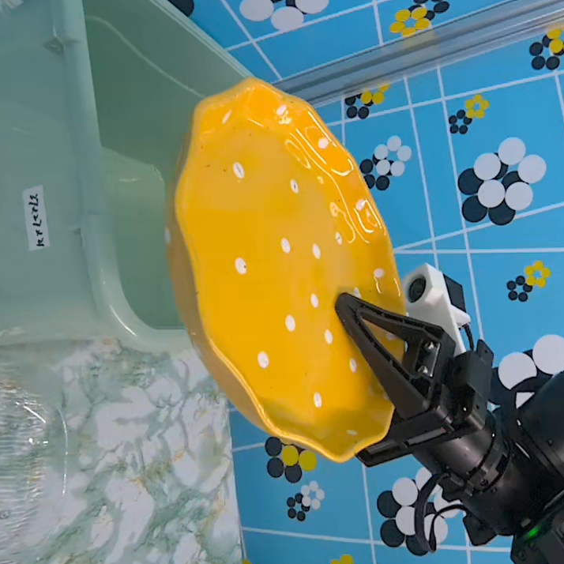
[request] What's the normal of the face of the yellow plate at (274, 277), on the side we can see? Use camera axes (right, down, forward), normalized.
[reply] x=0.70, y=-0.24, z=-0.67
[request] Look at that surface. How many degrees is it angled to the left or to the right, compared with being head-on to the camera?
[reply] 46 degrees right
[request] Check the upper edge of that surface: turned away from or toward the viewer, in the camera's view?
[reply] Away
